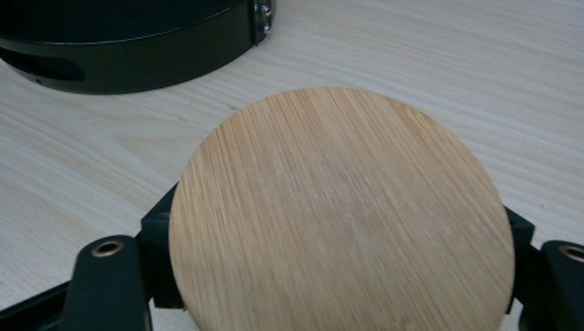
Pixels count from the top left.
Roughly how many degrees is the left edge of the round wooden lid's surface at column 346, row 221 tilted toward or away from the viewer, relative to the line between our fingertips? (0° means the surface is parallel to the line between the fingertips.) Away from the viewer by 1°
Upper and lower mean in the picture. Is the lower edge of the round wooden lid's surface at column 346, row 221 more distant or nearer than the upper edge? Nearer
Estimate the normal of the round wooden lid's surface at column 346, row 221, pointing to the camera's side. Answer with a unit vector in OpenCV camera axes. (0.00, -0.50, -0.86)
